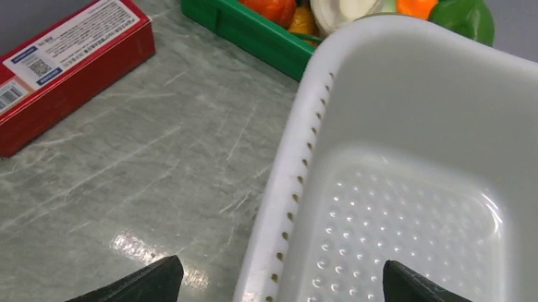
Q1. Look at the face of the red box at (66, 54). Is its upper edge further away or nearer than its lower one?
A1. Further away.

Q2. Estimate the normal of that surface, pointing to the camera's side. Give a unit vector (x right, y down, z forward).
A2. (0.22, -0.42, -0.88)

